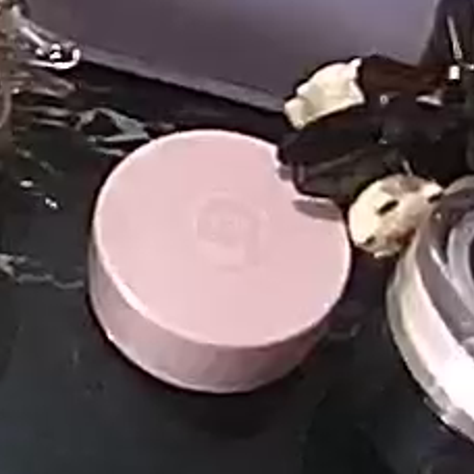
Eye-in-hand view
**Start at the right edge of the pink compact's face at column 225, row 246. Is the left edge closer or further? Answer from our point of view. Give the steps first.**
Normal (right, down, forward): (0.19, -0.57, -0.80)
Result: closer

